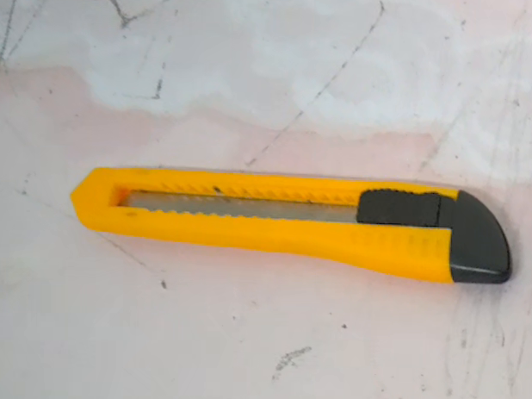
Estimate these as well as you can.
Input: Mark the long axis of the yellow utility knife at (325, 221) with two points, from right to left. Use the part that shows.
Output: (510, 245) and (70, 190)
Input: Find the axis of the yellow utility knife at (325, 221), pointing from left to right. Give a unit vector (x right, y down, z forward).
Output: [0.79, 0.00, -0.62]
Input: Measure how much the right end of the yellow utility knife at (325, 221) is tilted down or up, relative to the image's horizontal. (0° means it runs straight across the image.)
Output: Down by 7 degrees.
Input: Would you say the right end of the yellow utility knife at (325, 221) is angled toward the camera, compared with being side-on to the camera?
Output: Yes.
